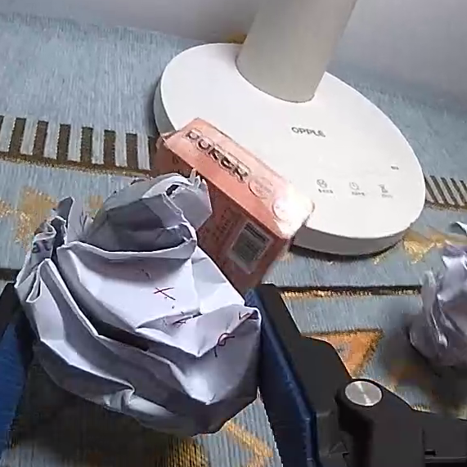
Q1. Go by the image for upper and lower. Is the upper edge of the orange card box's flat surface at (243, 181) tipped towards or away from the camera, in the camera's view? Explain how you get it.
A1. Normal (right, down, forward): x=0.17, y=-0.42, z=-0.89
Result: away

